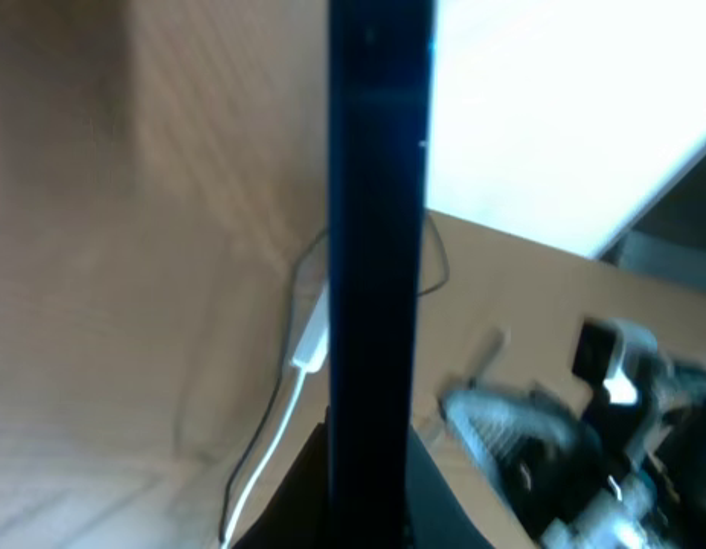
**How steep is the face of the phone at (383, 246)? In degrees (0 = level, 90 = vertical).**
69 deg

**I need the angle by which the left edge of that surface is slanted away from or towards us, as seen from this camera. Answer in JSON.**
{"direction": "towards", "degrees": 5}

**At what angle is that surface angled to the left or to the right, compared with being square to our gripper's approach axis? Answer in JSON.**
{"direction": "right", "degrees": 3}

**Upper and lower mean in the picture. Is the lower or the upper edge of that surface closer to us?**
the upper edge

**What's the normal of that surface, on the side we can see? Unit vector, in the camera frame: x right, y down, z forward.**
[0.03, 0.30, -0.95]

